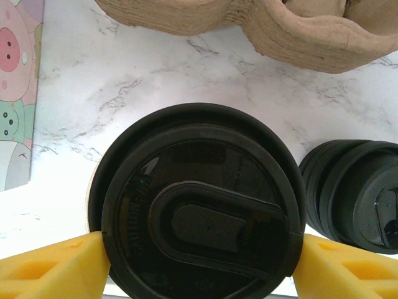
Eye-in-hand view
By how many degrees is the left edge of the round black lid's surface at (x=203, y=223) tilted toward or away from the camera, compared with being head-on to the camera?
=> 1° toward the camera
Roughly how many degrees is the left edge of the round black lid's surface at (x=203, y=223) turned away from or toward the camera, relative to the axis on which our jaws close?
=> 0°
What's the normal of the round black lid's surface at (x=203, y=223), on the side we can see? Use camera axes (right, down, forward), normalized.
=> (0.00, 0.03, -1.00)
